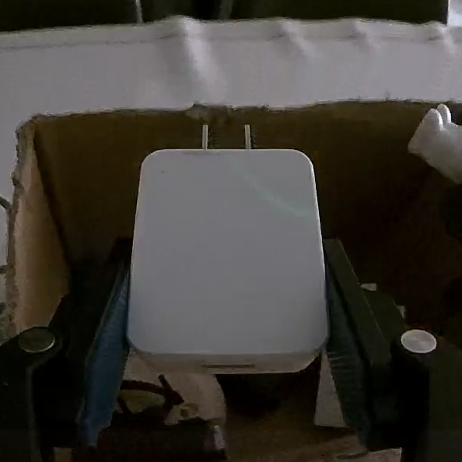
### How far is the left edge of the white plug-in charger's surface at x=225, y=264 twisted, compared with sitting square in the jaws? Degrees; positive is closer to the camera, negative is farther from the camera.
1

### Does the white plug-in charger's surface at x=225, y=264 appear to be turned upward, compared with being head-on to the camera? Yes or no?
yes

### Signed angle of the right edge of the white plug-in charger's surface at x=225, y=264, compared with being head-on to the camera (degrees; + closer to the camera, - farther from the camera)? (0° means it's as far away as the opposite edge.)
-1

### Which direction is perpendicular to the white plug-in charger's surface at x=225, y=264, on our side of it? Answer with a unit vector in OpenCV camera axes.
x=0.03, y=-0.43, z=-0.90

